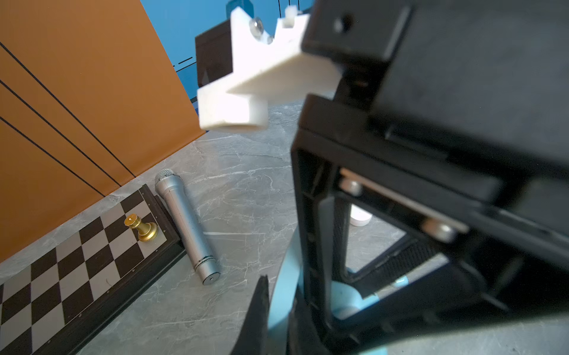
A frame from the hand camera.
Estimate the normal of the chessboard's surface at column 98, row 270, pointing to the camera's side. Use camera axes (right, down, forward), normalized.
(-0.13, -0.62, -0.77)
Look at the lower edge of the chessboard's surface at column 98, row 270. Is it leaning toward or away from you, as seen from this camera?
Toward
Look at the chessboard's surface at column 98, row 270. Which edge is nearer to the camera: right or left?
Right
